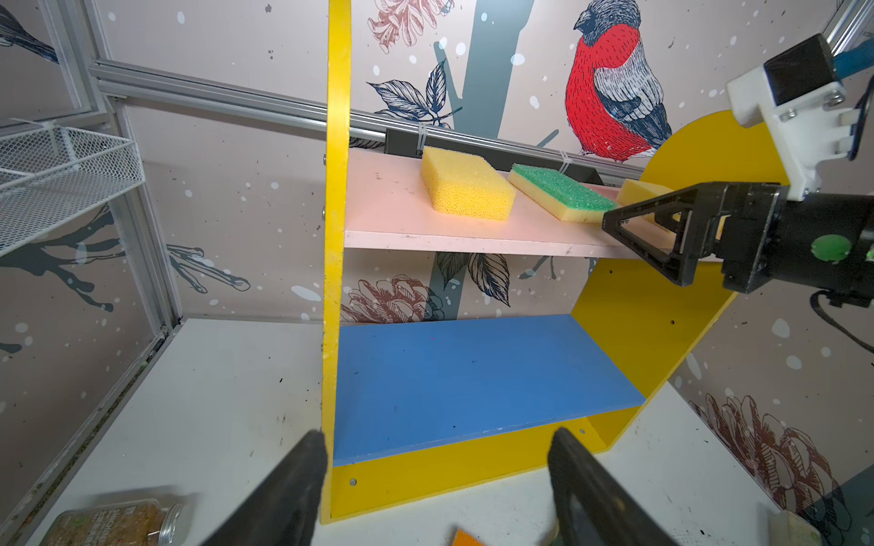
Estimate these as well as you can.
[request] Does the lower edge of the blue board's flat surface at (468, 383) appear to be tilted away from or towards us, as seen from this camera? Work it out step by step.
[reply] Normal (right, down, forward): [0.20, -0.83, -0.53]
Result: Towards us.
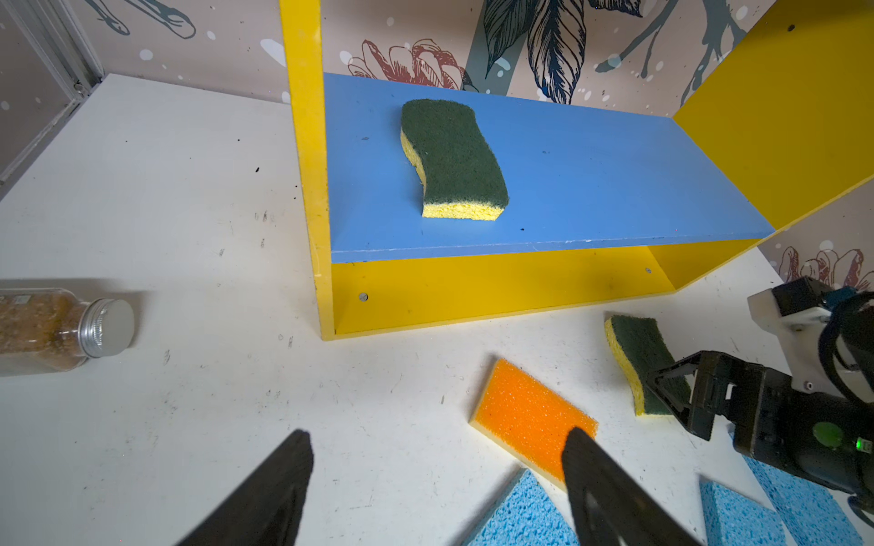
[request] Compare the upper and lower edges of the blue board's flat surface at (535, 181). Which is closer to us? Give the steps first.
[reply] Normal (right, down, forward): [0.24, -0.52, -0.82]
Result: The lower edge.
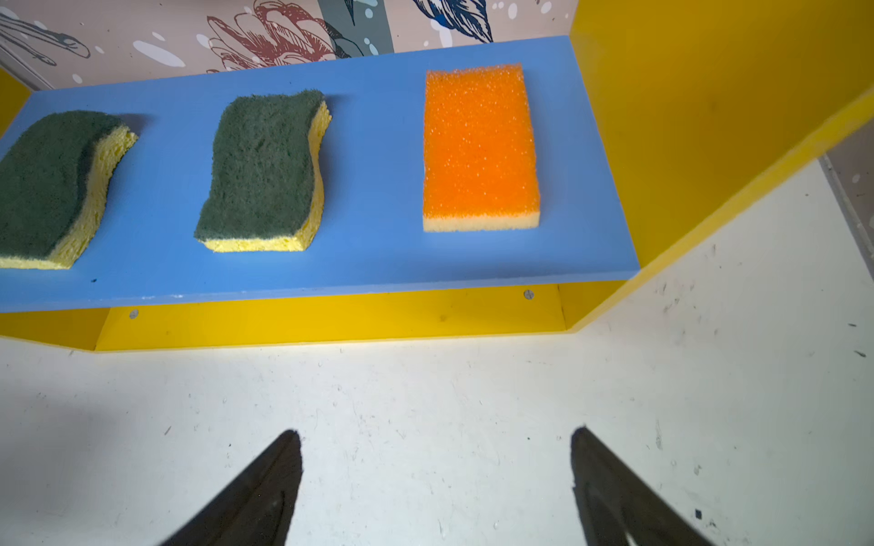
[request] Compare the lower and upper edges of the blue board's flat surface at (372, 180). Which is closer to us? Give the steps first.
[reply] Normal (right, down, forward): [-0.08, -0.38, -0.92]
Result: The lower edge.
